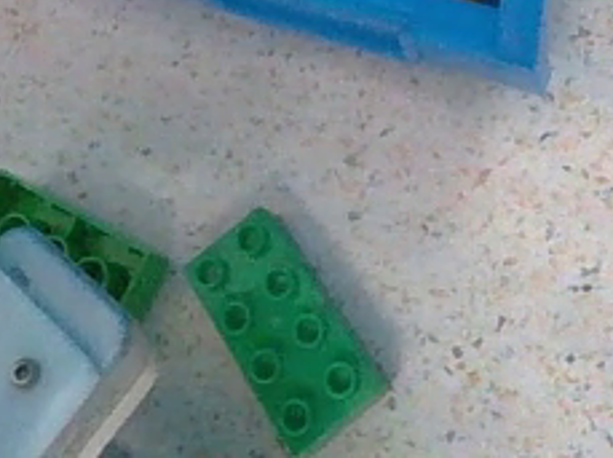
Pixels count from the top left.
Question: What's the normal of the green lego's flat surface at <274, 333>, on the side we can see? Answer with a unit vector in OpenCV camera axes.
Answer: x=-0.25, y=-0.14, z=-0.96

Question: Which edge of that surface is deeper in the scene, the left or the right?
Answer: Left

